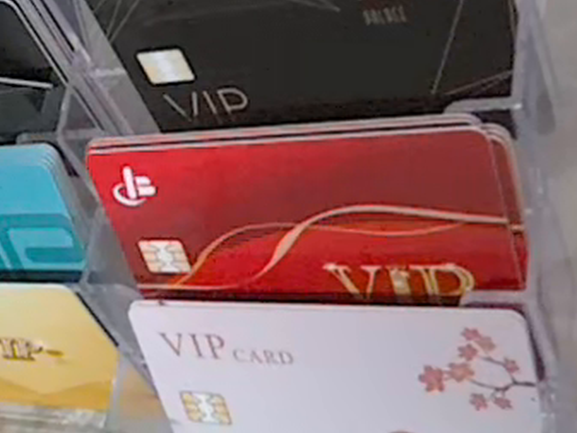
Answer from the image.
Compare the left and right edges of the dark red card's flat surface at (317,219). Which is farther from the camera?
left
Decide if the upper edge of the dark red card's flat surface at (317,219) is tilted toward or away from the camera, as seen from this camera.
toward
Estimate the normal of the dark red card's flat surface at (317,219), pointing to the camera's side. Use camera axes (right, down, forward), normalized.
x=-0.34, y=0.60, z=-0.72
